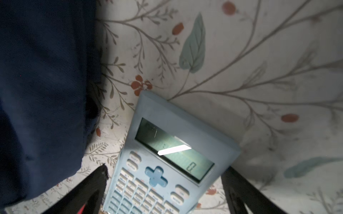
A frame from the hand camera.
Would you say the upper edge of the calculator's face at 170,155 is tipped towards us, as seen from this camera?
yes
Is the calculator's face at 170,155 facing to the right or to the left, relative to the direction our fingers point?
left
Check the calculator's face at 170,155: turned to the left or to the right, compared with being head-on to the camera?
left
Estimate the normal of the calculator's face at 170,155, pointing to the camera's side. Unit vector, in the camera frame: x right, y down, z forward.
(-0.28, 0.28, -0.92)
